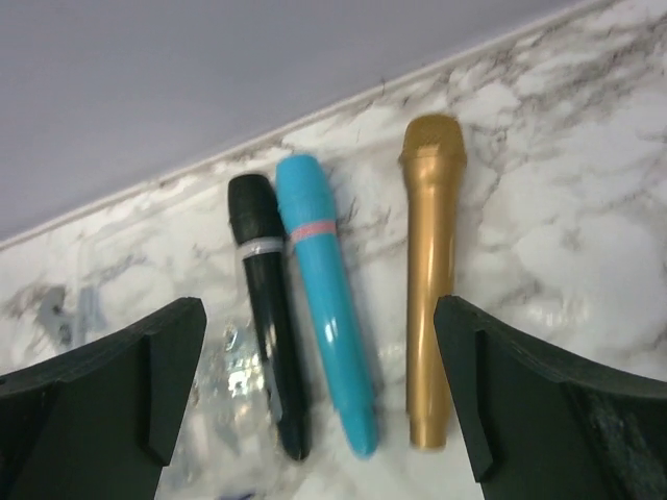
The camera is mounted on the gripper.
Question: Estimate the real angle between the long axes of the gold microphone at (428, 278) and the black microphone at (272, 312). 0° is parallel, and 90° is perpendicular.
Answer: 15°.

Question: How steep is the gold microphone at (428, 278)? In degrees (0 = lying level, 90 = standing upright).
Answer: 4°.

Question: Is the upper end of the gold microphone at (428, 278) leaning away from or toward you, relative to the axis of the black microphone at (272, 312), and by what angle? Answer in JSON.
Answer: {"direction": "toward", "degrees": 4}

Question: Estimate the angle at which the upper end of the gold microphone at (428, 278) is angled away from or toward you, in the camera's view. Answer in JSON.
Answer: {"direction": "away", "degrees": 1}

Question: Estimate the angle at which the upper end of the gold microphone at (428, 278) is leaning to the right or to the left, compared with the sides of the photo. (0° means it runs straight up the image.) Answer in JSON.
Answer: {"direction": "right", "degrees": 2}

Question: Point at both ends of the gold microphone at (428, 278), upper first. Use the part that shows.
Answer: (434, 114) and (421, 448)

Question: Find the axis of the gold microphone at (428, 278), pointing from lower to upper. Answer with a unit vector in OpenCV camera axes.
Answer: x=0.05, y=-1.00, z=0.07

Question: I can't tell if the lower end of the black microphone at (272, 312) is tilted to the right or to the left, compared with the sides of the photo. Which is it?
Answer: Right.

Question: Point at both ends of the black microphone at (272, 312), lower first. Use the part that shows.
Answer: (297, 461) and (250, 173)

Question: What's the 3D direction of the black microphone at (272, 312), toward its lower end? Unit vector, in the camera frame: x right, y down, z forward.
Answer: x=0.19, y=0.96, z=-0.19

